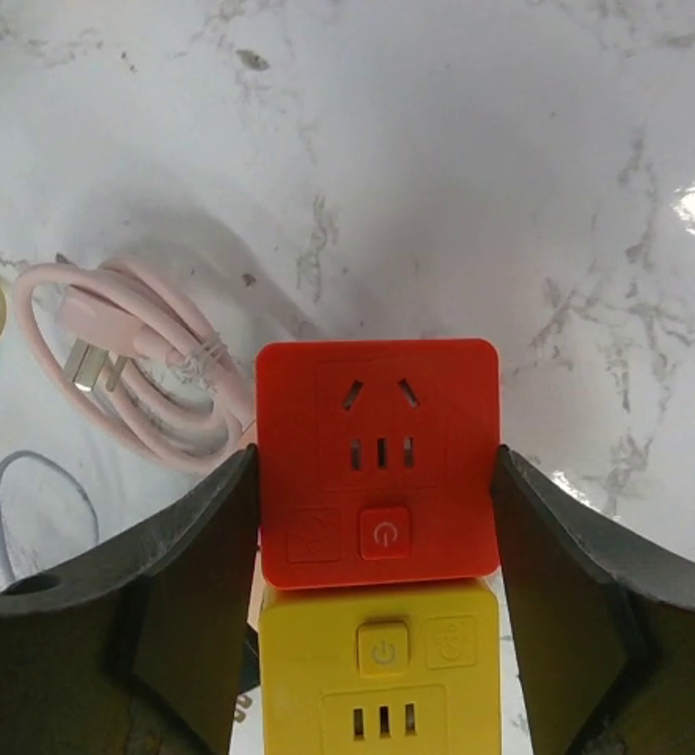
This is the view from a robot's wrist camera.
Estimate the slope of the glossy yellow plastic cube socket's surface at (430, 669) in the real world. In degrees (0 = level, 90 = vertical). 29°.
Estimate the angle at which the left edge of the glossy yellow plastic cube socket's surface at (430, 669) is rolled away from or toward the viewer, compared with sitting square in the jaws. 5° toward the viewer.
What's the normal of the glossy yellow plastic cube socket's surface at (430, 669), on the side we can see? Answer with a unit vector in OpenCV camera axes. x=0.03, y=0.03, z=-1.00
